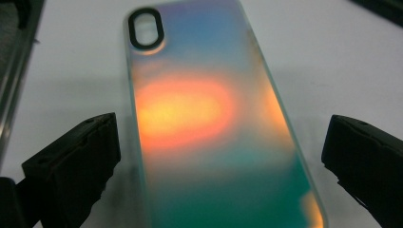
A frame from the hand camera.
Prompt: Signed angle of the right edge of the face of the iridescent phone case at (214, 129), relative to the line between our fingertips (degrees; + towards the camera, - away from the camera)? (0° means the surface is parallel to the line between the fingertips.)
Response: -1

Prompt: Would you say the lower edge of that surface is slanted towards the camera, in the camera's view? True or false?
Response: True

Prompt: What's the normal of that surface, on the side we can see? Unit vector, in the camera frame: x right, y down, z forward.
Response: x=0.02, y=-0.34, z=-0.94

